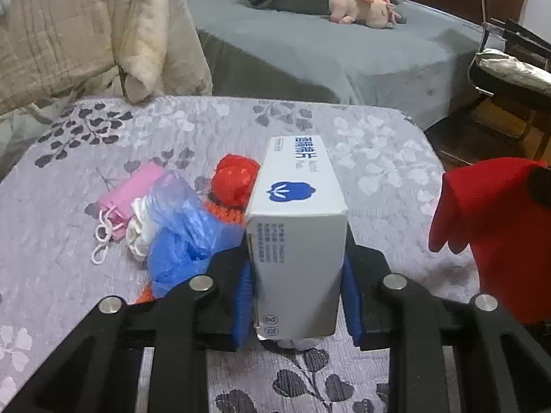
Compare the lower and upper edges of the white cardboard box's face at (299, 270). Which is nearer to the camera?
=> The upper edge.
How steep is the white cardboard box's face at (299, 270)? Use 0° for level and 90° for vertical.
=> 68 deg.
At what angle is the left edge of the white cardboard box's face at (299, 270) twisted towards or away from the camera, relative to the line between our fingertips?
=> 0 deg.
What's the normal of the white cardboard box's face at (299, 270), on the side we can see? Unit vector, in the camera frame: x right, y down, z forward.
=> (-0.05, 0.42, -0.91)
